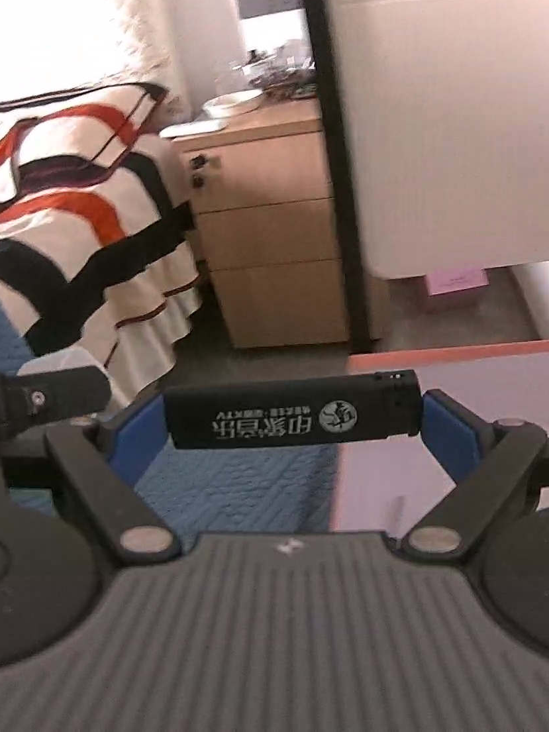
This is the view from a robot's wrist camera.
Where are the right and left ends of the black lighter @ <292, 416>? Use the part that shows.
<422, 403> and <161, 423>
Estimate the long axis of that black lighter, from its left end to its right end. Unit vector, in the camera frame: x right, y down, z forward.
(1.00, -0.08, -0.05)
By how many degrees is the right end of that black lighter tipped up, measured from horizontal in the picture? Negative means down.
4
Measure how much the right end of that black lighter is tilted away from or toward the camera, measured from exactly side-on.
1° toward
